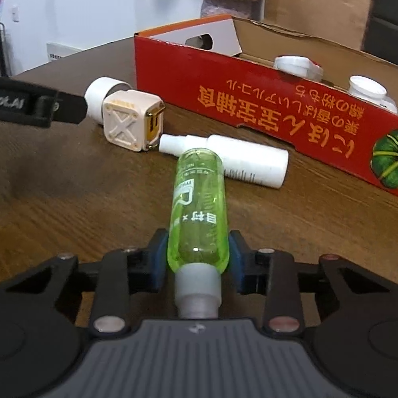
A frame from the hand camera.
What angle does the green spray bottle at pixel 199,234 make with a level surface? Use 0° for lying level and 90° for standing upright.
5°
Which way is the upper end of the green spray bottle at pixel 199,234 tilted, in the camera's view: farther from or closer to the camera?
farther
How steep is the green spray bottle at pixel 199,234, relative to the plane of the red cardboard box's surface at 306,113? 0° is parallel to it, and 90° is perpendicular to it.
59°
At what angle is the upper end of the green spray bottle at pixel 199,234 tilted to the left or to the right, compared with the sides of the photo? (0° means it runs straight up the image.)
3° right
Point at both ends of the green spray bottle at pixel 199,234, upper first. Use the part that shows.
204,148 and 194,318
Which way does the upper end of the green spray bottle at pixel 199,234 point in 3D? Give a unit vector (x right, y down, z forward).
x=0.04, y=-0.63, z=0.77
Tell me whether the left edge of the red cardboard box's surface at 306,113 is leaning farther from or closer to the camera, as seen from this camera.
farther
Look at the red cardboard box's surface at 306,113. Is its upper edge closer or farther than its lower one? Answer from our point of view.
closer
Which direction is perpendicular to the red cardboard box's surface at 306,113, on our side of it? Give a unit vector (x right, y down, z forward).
x=-0.54, y=0.61, z=-0.58
